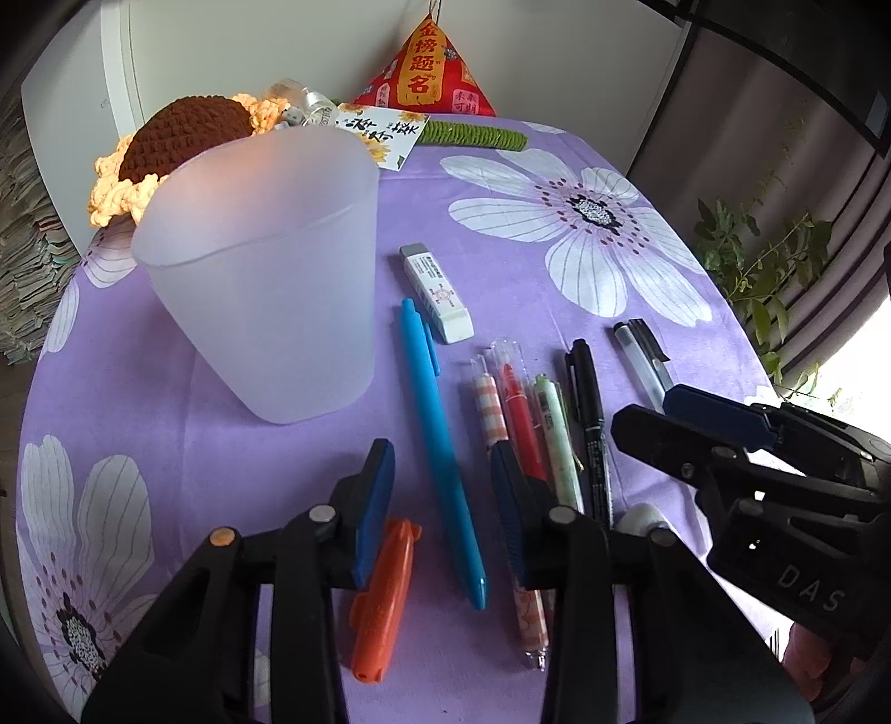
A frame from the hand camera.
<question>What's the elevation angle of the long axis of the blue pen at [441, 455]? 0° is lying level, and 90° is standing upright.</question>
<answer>1 degree.</answer>
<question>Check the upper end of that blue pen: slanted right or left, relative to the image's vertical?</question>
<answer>Left.</answer>
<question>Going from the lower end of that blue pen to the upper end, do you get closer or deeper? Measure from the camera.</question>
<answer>Deeper.</answer>
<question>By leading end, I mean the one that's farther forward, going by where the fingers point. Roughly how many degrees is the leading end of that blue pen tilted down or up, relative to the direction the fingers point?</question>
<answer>45 degrees up.</answer>
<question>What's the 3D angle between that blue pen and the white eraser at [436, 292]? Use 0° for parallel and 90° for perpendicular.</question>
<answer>14 degrees.</answer>
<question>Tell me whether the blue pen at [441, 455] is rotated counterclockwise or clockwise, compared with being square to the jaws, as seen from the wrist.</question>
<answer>Counterclockwise.</answer>
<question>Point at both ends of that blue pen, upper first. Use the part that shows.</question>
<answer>[407, 298] and [479, 610]</answer>
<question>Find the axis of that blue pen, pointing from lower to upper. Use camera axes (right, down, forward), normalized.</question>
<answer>[-0.22, -0.84, 0.49]</answer>
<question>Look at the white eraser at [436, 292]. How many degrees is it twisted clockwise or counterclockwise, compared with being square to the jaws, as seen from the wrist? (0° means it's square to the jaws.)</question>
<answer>31 degrees counterclockwise.</answer>
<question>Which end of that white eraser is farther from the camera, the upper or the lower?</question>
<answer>Upper.</answer>
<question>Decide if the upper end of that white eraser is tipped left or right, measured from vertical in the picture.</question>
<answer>Left.</answer>
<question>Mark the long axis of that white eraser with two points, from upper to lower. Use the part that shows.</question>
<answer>[408, 243] and [463, 341]</answer>
